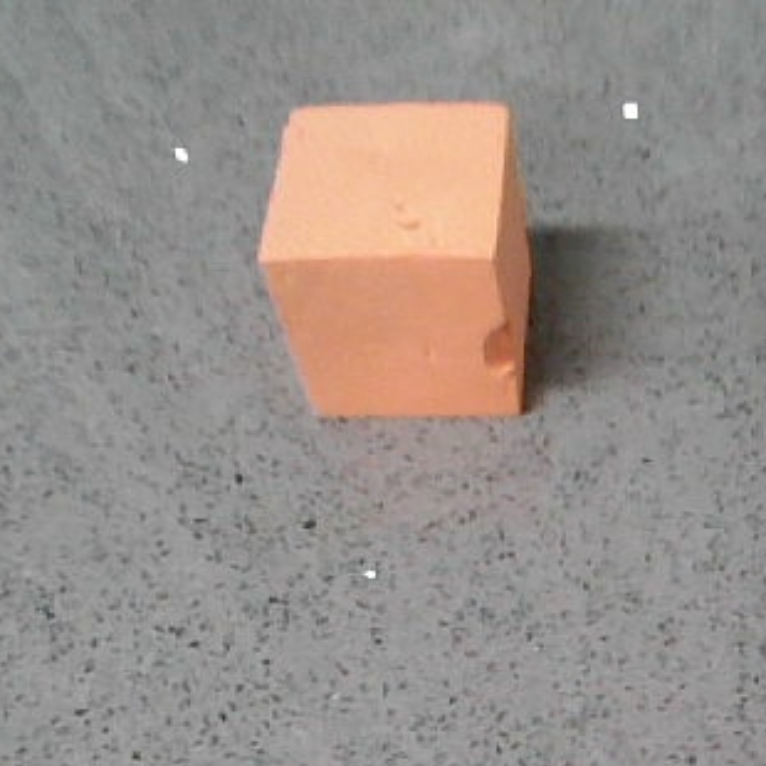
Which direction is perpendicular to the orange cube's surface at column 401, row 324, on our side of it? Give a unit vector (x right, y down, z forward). [-0.13, 0.75, -0.65]
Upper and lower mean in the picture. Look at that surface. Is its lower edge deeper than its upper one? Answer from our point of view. yes
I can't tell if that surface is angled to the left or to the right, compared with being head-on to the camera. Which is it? left
